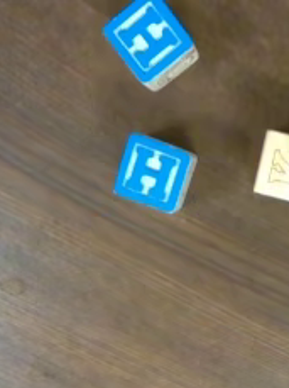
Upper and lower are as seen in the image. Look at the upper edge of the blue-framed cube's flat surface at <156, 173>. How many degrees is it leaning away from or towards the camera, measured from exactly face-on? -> 1° towards the camera.
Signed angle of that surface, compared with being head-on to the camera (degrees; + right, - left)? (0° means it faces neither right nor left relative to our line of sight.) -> -10
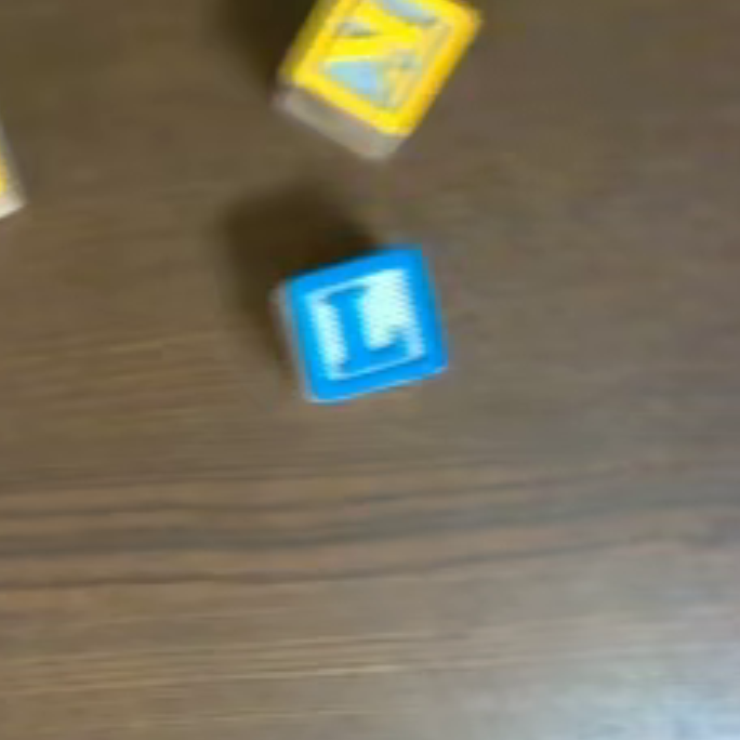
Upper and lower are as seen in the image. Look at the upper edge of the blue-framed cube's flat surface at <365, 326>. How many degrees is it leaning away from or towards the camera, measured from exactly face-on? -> 1° towards the camera.
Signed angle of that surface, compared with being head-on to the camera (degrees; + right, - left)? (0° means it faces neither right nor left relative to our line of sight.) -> 9
